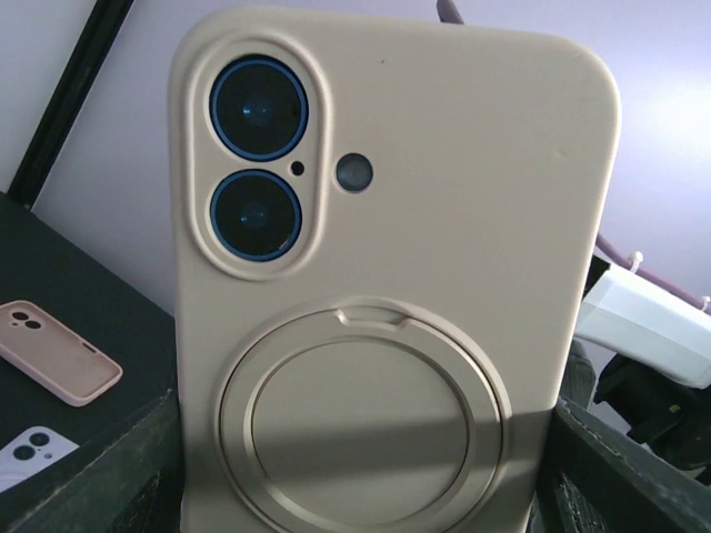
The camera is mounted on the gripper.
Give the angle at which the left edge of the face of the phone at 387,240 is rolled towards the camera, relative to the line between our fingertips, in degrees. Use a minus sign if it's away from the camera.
-1
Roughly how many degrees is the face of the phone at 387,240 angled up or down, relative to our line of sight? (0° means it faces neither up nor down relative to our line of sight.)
8 degrees down.
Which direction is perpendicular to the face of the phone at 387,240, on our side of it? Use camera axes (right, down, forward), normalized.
x=-0.03, y=0.19, z=-0.98
